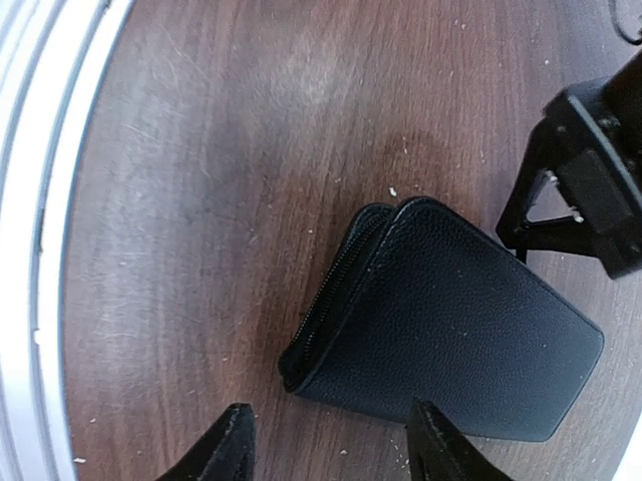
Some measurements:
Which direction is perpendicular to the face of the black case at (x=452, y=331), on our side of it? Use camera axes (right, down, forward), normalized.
(0.24, 0.09, -0.97)

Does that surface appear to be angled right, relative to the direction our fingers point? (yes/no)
yes

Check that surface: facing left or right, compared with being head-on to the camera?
right

